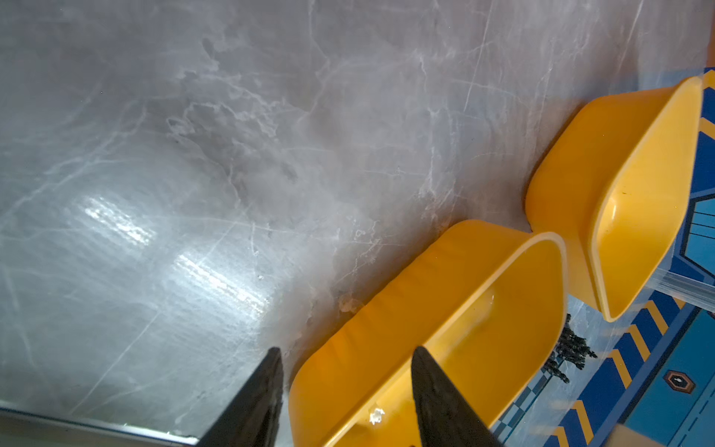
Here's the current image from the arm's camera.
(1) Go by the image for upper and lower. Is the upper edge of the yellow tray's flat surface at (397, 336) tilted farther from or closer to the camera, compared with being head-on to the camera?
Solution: Farther from the camera.
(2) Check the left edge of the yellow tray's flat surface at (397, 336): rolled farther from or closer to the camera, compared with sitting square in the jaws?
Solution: Farther from the camera.
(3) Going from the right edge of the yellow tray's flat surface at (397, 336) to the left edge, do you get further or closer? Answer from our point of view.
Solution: Further.
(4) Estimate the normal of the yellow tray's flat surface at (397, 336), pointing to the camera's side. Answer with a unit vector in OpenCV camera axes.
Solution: x=-0.52, y=-0.77, z=-0.38
